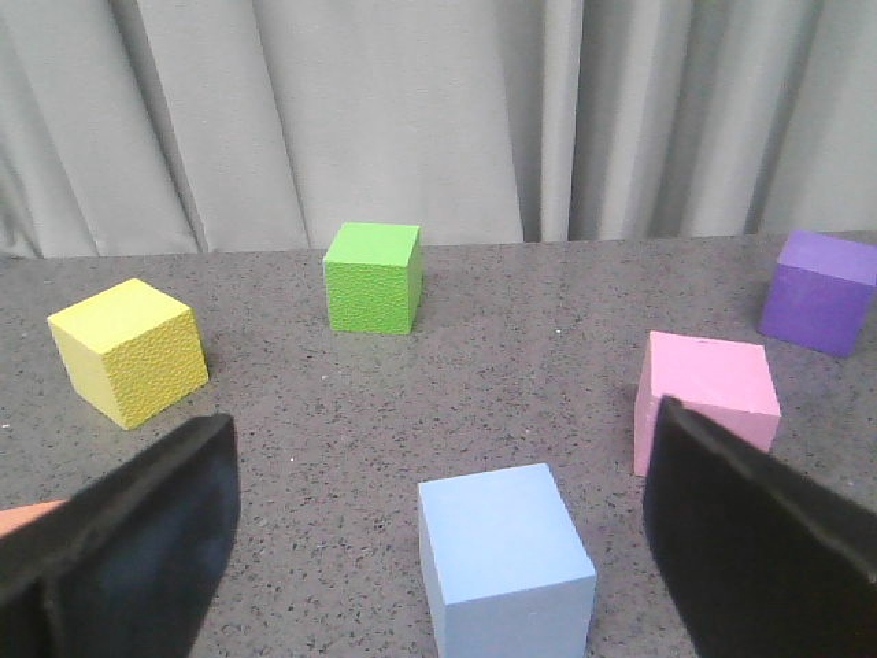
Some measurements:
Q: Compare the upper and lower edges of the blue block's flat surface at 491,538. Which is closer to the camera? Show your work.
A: Normal (right, down, forward): x=-0.01, y=-0.82, z=-0.58
Result: the lower edge
